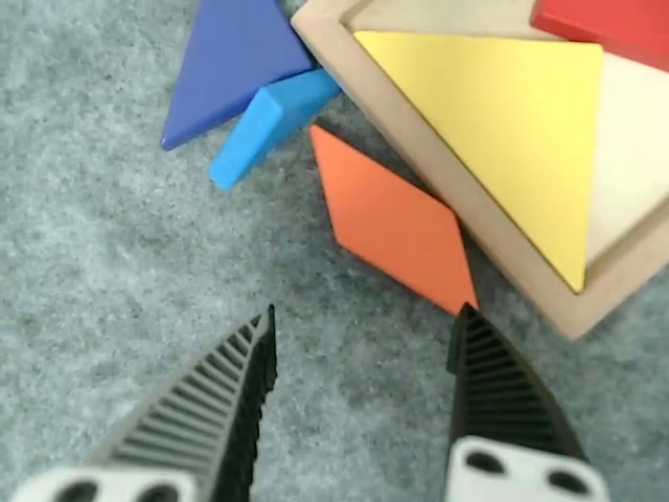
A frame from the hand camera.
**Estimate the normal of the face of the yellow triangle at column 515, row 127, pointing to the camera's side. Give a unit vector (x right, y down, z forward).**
(-0.02, 0.06, -1.00)

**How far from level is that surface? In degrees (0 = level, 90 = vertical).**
1°

